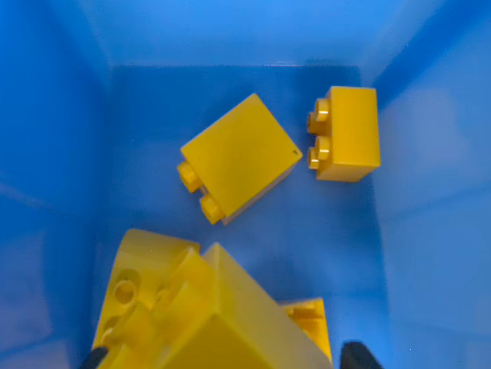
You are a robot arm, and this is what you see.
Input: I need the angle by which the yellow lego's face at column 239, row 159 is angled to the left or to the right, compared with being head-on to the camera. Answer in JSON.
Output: {"direction": "right", "degrees": 6}
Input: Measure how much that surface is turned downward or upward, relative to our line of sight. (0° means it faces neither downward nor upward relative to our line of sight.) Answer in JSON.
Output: {"direction": "up", "degrees": 10}
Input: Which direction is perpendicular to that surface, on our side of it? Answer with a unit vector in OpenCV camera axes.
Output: x=0.11, y=-0.12, z=-0.99
